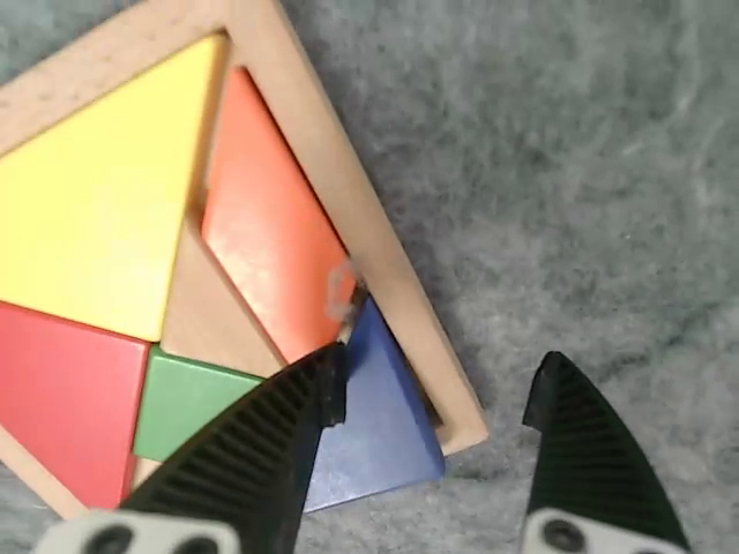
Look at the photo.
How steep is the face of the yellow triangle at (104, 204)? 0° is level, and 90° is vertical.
1 degree
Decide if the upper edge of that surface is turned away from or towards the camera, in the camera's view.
towards
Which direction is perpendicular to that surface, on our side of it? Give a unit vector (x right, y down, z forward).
[-0.06, 0.43, -0.90]
